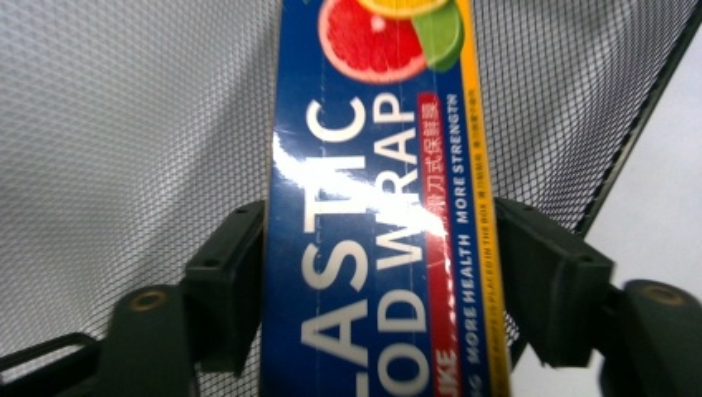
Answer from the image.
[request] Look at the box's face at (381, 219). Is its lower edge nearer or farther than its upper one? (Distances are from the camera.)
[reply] nearer
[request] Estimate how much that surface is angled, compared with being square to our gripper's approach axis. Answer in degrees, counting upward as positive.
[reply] 32
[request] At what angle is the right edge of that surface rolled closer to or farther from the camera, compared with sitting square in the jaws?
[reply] 5 deg closer to the camera
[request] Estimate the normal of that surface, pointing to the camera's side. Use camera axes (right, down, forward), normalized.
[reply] (-0.08, -0.24, -0.97)
